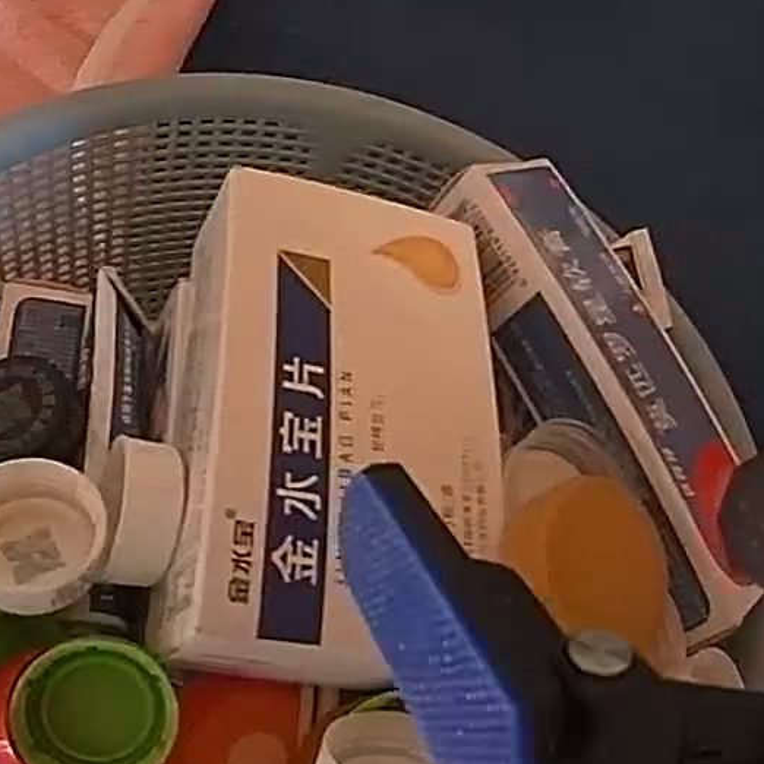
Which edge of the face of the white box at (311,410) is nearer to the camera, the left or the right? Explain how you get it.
Normal (right, down, forward): (0.43, -0.46, -0.78)
Result: Left
